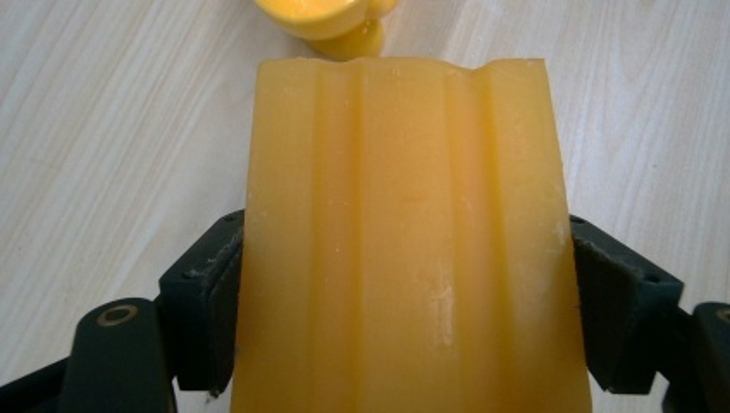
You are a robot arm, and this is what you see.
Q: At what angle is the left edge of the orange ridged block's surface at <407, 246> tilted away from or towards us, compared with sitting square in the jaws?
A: 1 degree away
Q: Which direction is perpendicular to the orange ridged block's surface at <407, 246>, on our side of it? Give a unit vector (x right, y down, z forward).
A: (-0.02, -0.20, -0.98)
